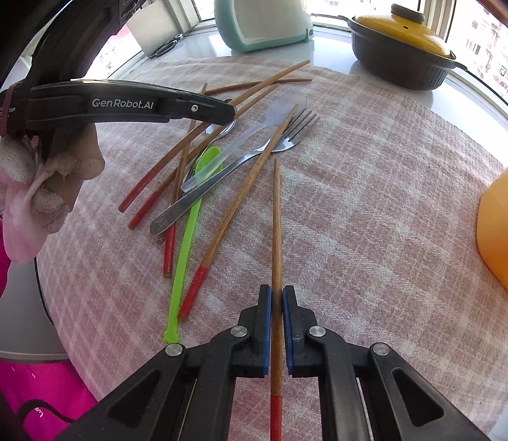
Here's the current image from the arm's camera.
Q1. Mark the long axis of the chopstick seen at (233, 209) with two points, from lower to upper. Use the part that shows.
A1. (180, 320) and (297, 104)

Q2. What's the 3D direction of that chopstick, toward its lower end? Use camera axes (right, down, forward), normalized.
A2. [-0.44, 0.87, -0.23]

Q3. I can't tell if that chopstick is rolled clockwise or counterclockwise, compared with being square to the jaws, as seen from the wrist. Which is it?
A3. clockwise

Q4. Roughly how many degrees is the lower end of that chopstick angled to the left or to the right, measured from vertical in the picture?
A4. to the left by 29 deg

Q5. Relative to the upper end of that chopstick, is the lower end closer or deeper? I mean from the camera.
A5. closer

